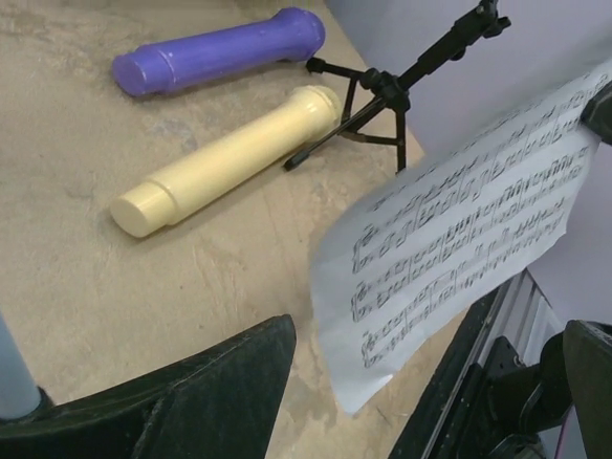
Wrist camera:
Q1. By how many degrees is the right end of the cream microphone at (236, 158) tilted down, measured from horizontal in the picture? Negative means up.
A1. -30

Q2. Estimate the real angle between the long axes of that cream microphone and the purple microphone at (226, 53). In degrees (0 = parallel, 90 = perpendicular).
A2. 1 degree

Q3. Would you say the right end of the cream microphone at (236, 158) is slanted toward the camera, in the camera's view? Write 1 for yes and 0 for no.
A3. 0

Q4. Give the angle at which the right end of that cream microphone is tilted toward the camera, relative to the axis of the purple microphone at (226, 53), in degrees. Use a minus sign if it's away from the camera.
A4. 1

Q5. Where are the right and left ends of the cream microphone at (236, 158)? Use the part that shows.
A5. (339, 99) and (120, 225)

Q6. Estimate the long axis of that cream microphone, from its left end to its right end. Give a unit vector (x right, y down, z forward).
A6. (0.50, -0.50, 0.71)

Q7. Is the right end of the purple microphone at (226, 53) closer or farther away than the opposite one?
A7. Farther away

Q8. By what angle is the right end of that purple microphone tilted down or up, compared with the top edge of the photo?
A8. 14 degrees up

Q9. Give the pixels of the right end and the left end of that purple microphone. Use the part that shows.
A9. (324, 29) and (115, 79)

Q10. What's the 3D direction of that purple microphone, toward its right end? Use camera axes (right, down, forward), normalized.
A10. (0.49, -0.48, 0.73)

